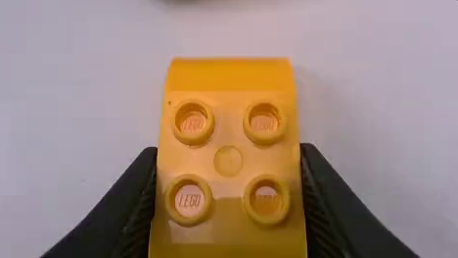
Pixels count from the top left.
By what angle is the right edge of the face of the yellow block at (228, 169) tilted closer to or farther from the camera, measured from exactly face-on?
0°.
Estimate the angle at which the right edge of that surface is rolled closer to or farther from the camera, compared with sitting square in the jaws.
1° farther.
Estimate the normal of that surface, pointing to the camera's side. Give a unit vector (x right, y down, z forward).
(0.01, -0.19, -0.98)
